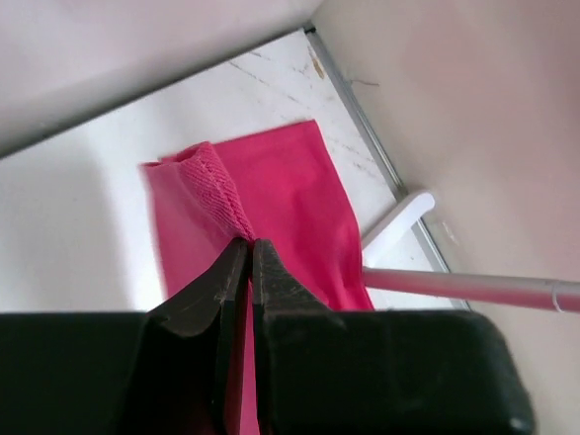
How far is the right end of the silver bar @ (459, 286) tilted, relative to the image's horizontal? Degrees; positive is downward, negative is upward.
6

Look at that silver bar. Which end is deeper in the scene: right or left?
the left end

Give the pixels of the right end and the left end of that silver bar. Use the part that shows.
(579, 299) and (362, 277)

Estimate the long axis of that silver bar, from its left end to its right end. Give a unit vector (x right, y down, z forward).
x=0.51, y=-0.07, z=-0.86

